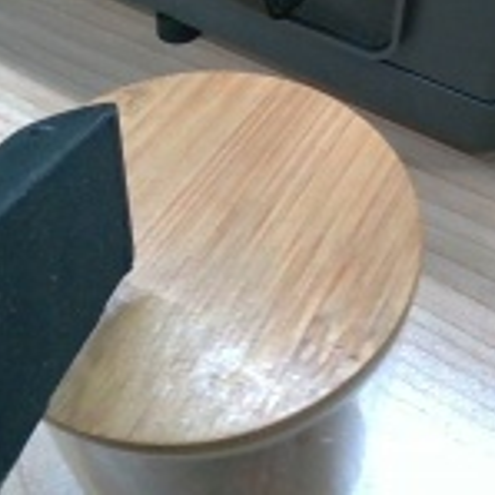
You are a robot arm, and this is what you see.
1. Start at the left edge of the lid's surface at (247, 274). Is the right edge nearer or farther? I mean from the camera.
Nearer.
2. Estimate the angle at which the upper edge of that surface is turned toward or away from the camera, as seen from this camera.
Away by 33°.
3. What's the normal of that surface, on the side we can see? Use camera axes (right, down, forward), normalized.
[-0.13, -0.57, -0.81]
